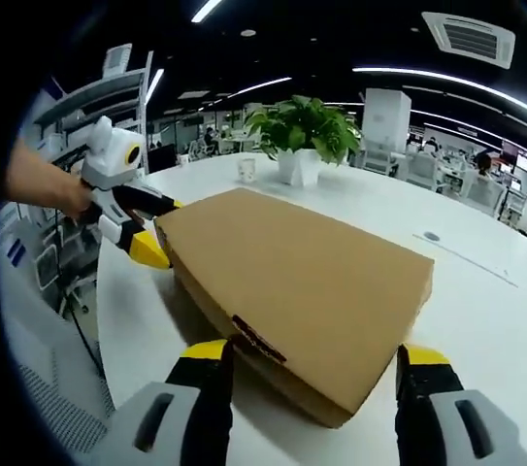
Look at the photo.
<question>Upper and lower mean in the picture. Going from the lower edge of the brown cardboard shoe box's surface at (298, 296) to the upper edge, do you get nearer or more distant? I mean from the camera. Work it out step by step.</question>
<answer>Normal (right, down, forward): x=-0.09, y=-0.87, z=-0.48
Result: More distant</answer>
